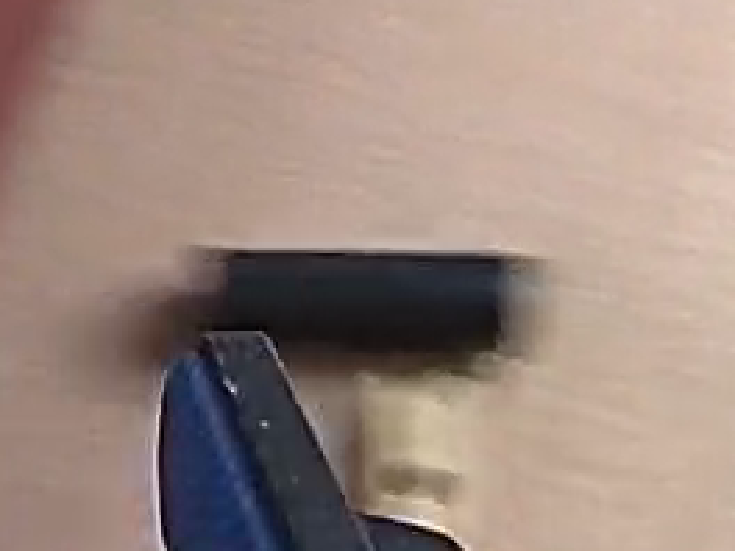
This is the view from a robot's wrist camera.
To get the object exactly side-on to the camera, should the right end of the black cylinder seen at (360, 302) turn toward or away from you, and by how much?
Turn it 2° toward me.
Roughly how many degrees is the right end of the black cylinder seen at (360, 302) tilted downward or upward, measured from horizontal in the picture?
4° downward.
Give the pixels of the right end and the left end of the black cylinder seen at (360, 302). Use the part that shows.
(521, 313) and (198, 289)
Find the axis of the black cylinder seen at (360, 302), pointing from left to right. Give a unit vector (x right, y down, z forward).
[1.00, 0.08, 0.03]
